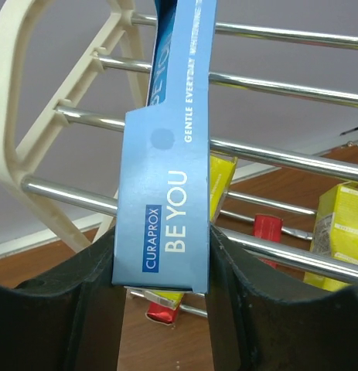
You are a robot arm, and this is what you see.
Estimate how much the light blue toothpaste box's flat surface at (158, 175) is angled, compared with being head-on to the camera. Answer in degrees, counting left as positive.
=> 5
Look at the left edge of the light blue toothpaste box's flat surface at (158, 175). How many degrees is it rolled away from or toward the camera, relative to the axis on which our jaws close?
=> Away by 3°.
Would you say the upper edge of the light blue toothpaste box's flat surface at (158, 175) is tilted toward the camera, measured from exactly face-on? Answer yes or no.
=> No.
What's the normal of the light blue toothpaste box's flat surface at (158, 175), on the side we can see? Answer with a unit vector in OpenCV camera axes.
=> (-0.02, -0.37, -0.93)
